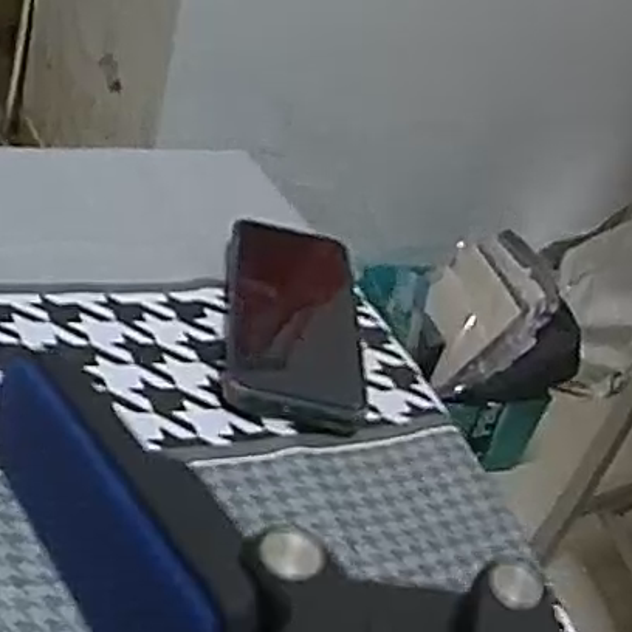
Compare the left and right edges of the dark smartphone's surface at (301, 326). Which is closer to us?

Left

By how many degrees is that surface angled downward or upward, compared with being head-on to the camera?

Up by 56 degrees

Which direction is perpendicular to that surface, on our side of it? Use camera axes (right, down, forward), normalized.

x=0.31, y=-0.79, z=-0.52

